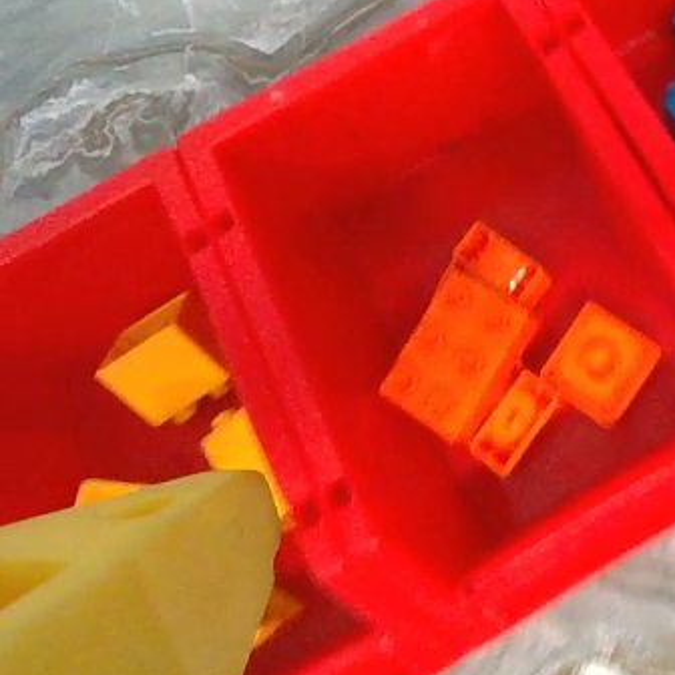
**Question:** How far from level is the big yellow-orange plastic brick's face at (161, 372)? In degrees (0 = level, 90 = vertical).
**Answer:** 42°

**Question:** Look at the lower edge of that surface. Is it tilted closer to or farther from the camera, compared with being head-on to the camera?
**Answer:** farther

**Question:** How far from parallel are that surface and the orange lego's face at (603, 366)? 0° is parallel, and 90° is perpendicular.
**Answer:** 42°

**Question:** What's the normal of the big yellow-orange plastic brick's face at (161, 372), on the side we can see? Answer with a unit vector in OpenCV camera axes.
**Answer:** [-0.04, 0.47, -0.88]

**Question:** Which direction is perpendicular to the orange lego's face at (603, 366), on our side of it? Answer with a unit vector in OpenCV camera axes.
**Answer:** [-0.38, -0.16, -0.91]

